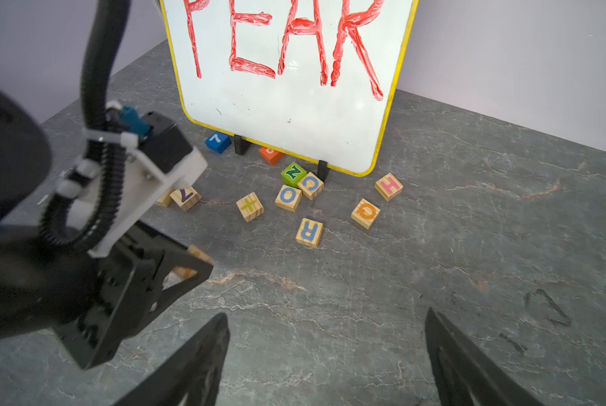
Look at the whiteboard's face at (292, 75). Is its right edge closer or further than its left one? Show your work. Normal (right, down, forward): (-0.42, 0.51, -0.75)
Result: Closer.
